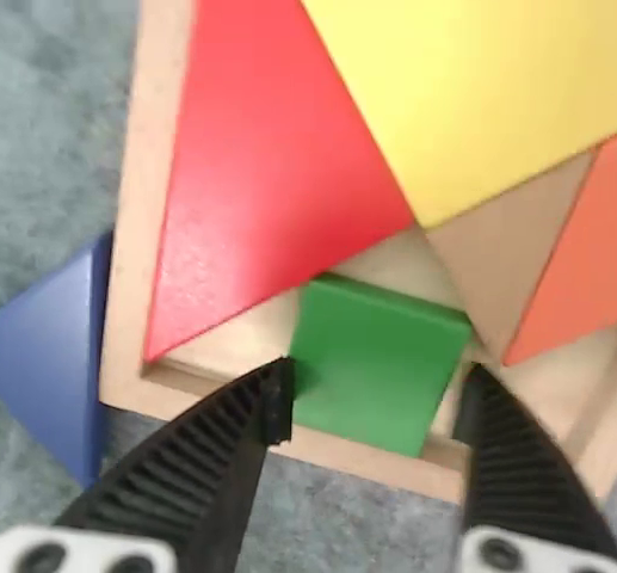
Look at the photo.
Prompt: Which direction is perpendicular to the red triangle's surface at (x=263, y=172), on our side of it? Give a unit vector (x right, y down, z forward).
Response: (-0.06, 0.35, -0.93)

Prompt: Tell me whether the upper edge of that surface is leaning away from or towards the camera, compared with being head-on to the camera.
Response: Towards

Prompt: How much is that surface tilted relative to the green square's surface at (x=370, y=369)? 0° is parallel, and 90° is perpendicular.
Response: 3°

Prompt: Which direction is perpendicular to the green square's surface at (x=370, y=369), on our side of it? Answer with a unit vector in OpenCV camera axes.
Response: (-0.11, 0.35, -0.93)

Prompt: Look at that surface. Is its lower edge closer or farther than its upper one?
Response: Farther

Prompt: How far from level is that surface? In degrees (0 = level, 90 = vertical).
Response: 2°

